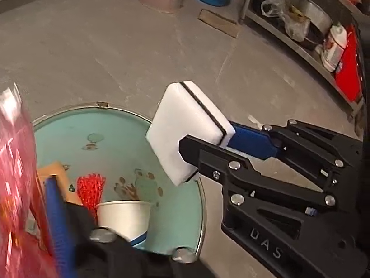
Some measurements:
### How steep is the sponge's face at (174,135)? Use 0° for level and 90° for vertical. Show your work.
Normal (right, down, forward): x=-0.68, y=0.27, z=-0.68
Up: x=0.38, y=-0.56, z=-0.74
Result: 85 degrees

